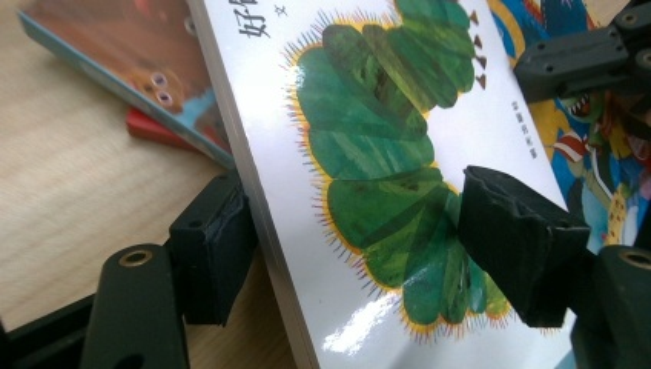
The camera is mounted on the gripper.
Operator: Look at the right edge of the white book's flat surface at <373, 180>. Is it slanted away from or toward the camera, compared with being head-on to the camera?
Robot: away from the camera
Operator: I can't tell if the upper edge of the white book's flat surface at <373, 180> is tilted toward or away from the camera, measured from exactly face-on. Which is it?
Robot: away from the camera
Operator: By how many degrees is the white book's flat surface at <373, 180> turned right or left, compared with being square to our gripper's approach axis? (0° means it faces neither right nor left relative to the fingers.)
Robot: right by 29°
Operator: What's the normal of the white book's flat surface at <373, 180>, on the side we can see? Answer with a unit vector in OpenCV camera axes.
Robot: (0.44, -0.19, -0.88)
